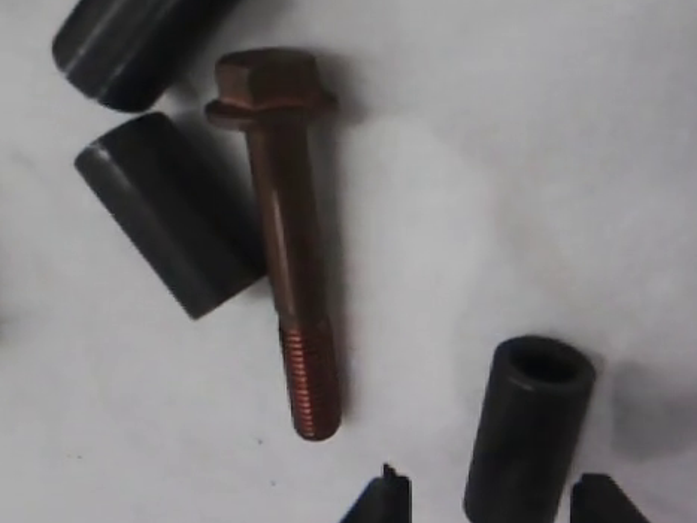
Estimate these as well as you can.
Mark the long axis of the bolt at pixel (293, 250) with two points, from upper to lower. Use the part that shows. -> (261, 48) and (323, 440)
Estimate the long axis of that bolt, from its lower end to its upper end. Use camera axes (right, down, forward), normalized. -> (-0.10, -0.91, -0.40)
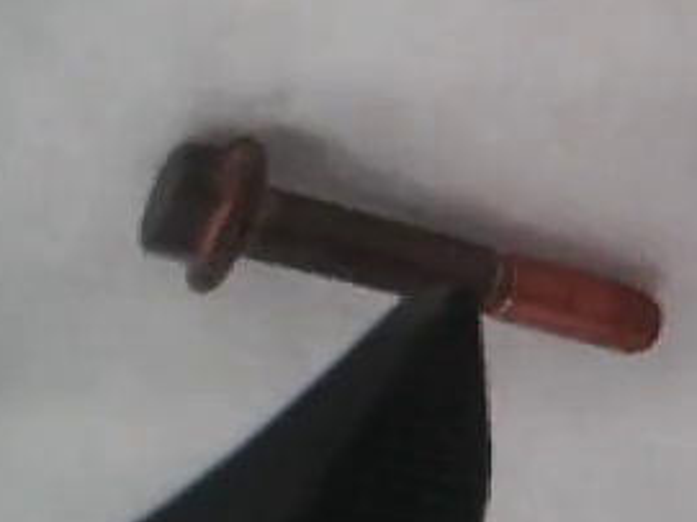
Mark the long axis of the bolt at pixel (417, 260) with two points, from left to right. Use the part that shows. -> (150, 193) and (663, 323)
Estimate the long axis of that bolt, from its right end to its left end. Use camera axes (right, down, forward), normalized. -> (-0.88, -0.25, -0.40)
